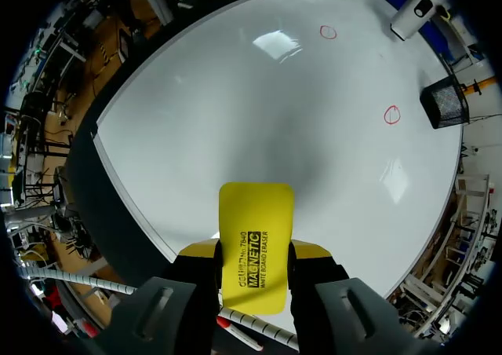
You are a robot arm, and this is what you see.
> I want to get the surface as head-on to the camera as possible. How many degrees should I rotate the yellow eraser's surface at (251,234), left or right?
Turn it 1° right.
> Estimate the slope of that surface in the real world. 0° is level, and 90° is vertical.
12°.
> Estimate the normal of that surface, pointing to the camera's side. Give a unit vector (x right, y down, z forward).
(-0.02, -0.18, -0.98)
